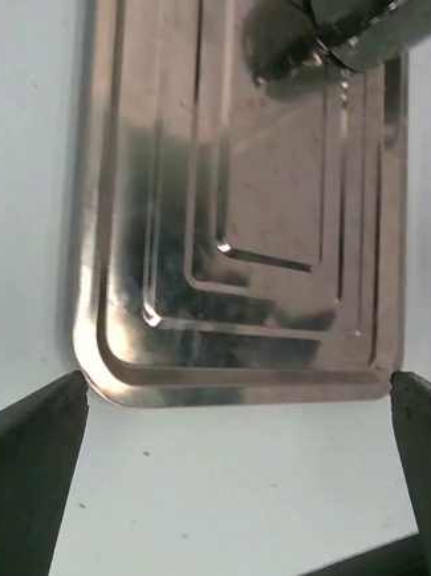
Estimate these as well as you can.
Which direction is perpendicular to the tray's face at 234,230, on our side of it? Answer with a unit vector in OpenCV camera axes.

x=0.60, y=-0.08, z=-0.80

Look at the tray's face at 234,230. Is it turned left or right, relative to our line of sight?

Right.

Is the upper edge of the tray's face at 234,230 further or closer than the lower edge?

Further.

